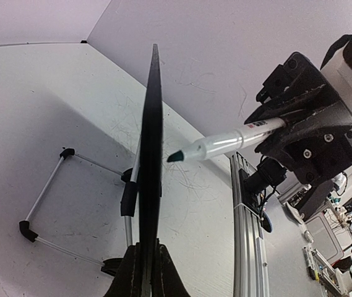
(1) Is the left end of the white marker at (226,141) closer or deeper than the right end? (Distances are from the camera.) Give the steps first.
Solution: Ends: left (167,160); right (286,121)
Axis, right to left (right, down, forward): (-0.84, 0.24, -0.49)
Result: closer
